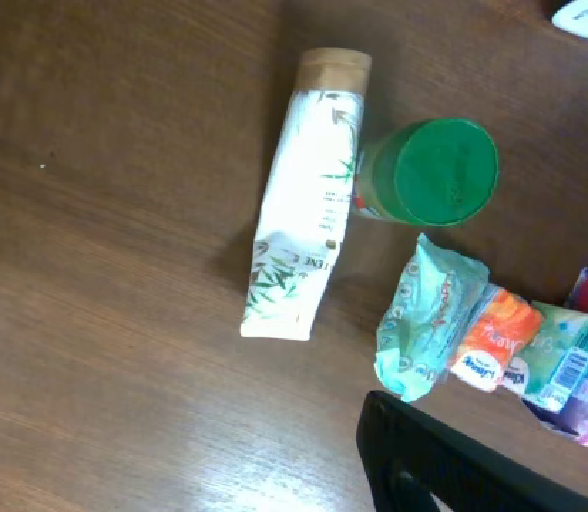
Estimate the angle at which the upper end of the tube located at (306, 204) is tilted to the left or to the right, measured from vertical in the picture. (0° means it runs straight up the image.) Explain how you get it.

Ends: upper (341, 49); lower (273, 344)
Result: right by 13 deg

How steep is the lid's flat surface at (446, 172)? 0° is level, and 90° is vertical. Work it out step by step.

Normal (right, down, forward): [0.35, 0.15, -0.92]
Up: [0.36, 0.15, -0.92]
Result: 0 deg

